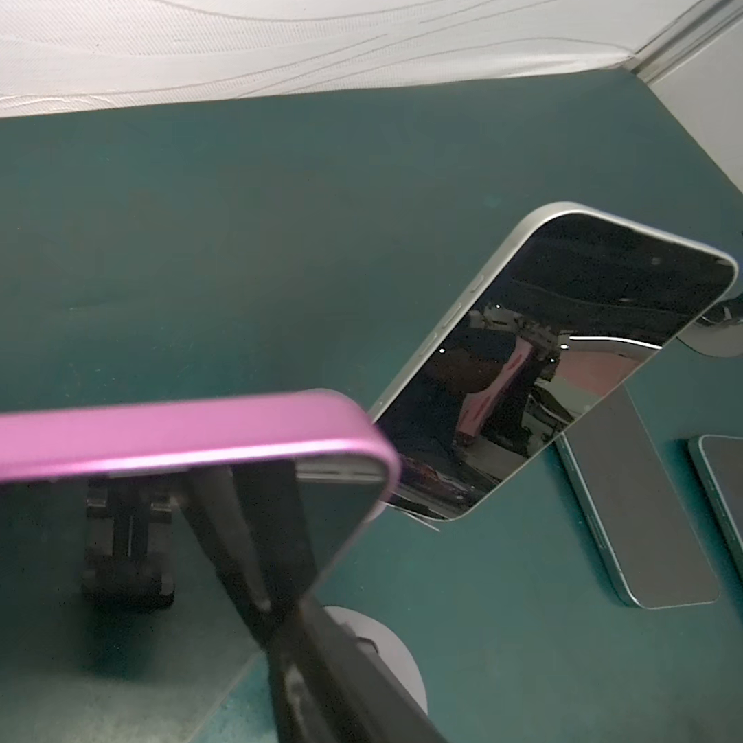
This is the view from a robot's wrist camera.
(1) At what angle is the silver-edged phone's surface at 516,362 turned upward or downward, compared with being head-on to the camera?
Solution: Downward by 38 deg
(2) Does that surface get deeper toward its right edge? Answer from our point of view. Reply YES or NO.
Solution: YES
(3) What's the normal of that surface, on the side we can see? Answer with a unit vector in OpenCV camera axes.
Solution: x=0.26, y=0.58, z=-0.77
